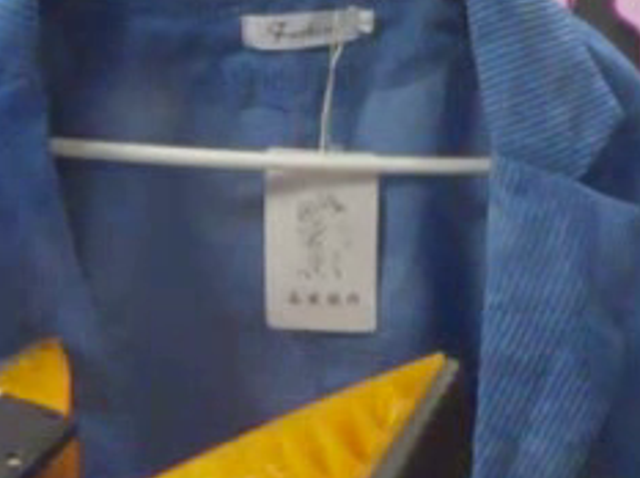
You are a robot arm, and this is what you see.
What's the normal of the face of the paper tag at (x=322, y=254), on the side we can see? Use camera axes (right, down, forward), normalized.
x=0.12, y=0.27, z=-0.95
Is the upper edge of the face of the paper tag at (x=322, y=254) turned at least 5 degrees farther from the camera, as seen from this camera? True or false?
false
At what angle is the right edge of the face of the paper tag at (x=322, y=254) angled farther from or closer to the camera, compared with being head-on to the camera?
7 degrees farther
